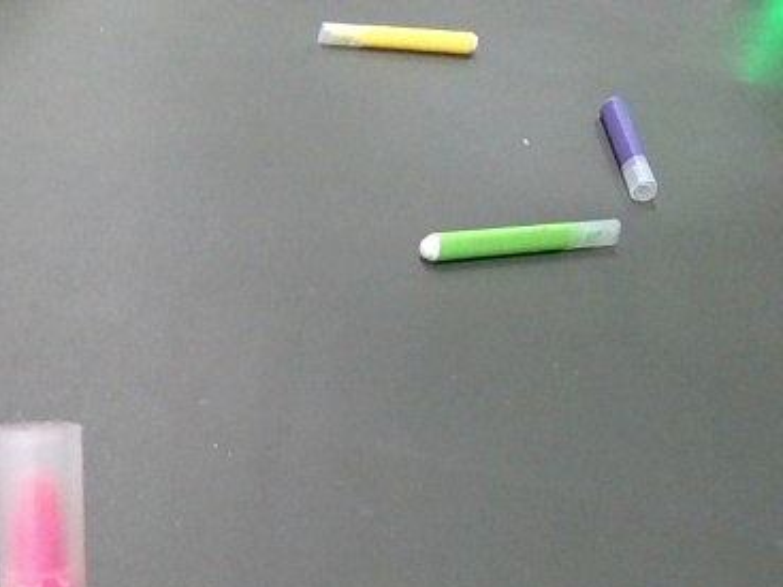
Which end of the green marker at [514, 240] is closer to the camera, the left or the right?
the left end

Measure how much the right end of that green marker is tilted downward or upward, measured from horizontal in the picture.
5° upward

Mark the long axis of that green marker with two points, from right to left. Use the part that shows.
[619, 232] and [419, 248]

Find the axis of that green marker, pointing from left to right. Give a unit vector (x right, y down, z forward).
[0.85, -0.05, 0.53]

